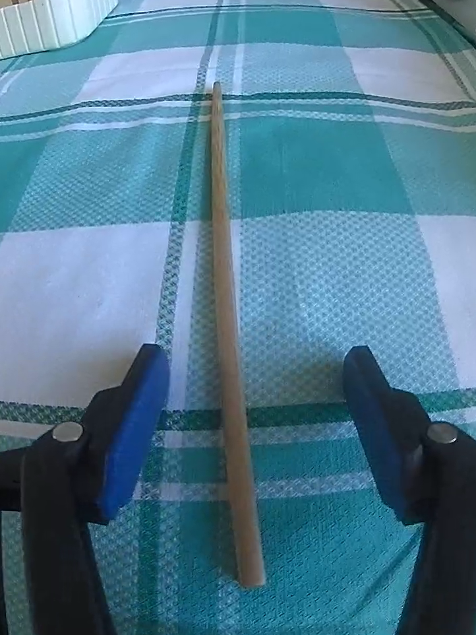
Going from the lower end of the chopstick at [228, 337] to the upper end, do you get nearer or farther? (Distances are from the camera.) Farther.
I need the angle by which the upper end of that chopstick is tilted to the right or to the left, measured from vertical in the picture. 4° to the left.
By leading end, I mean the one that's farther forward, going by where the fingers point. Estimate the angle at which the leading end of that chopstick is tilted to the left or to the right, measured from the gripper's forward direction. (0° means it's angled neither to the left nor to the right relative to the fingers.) 7° to the left.
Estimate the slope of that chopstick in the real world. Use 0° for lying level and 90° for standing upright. 1°.
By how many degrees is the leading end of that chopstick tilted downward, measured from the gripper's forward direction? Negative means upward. -36
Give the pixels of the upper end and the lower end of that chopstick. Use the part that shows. [215, 82] and [250, 587]
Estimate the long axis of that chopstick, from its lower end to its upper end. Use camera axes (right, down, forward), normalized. [-0.07, -0.87, 0.49]
